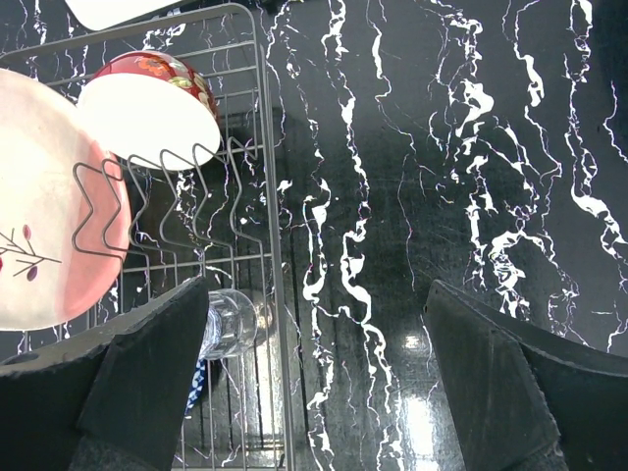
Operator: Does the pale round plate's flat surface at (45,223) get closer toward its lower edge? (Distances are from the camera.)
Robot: Yes.
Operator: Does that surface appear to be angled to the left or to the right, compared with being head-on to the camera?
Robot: To the right.
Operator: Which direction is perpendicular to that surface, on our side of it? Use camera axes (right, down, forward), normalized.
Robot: (0.94, -0.12, -0.33)
